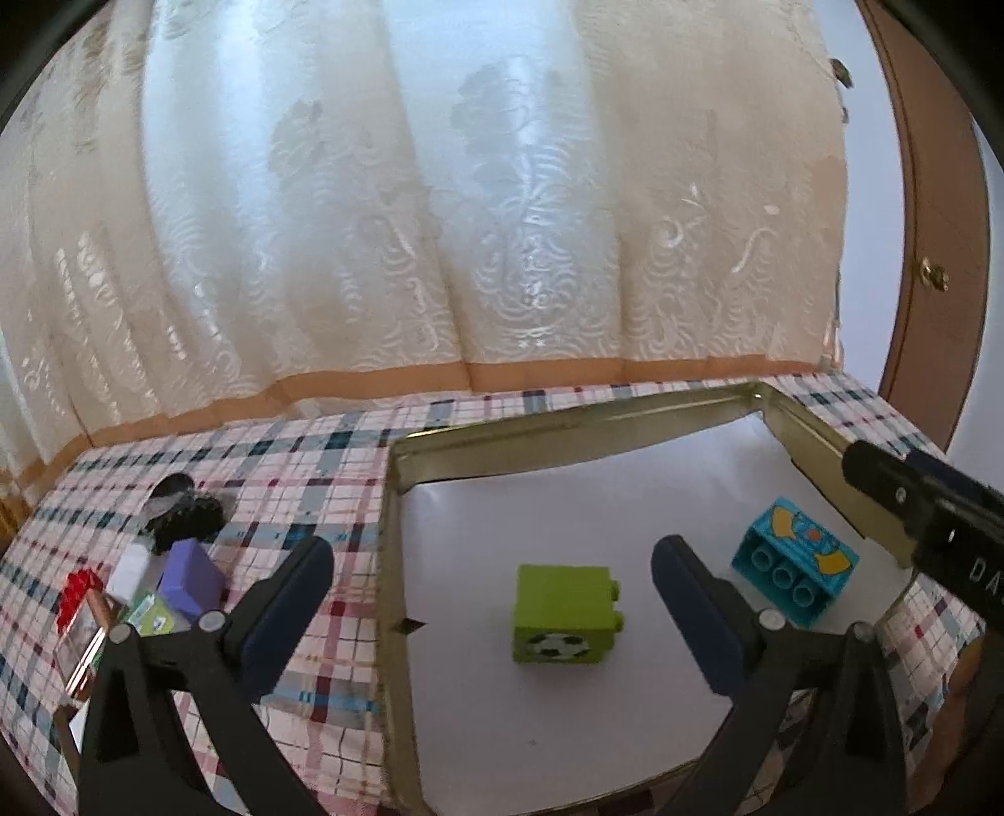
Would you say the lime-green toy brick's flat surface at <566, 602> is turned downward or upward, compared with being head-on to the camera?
up
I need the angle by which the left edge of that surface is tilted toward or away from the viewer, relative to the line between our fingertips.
away by 4°
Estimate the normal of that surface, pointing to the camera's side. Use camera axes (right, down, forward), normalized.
[-0.03, -0.88, -0.47]
